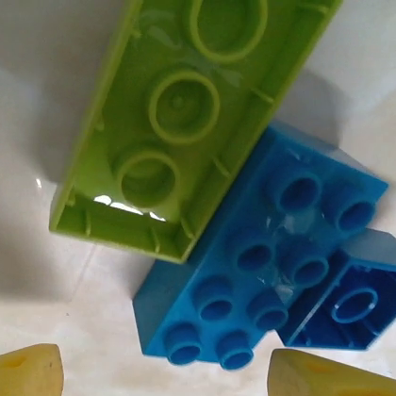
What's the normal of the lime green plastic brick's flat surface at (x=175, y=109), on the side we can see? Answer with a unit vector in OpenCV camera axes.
x=0.24, y=0.51, z=-0.82

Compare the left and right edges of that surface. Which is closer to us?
Left

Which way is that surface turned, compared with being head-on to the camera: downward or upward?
Down

